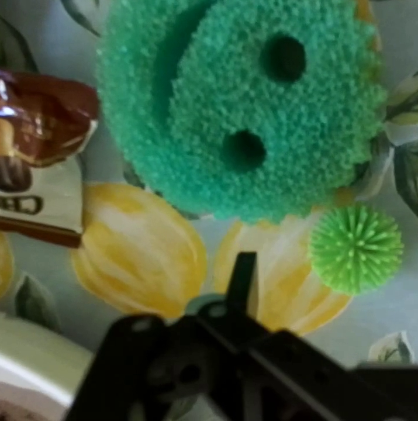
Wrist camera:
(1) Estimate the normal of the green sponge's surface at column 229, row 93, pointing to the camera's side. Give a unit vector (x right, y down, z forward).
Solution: x=-0.35, y=0.39, z=-0.85
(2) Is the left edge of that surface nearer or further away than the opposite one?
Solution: further away
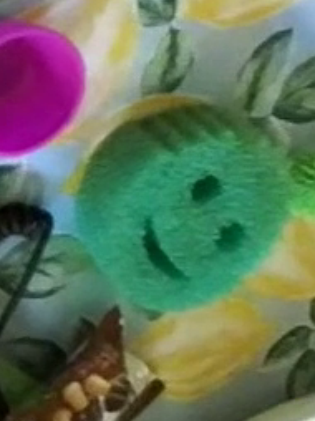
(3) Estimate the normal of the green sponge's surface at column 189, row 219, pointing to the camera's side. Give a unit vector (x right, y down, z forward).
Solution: x=0.42, y=0.49, z=-0.76
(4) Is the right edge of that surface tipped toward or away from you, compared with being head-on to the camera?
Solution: away from me
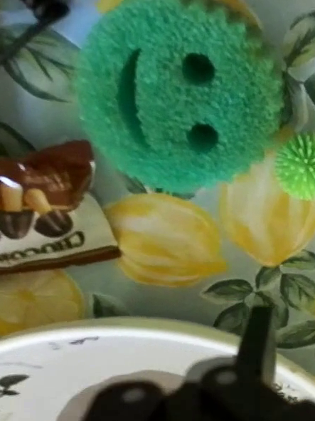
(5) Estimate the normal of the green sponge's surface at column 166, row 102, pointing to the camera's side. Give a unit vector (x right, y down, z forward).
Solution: x=-0.20, y=0.51, z=-0.84
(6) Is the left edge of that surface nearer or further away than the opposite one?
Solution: further away
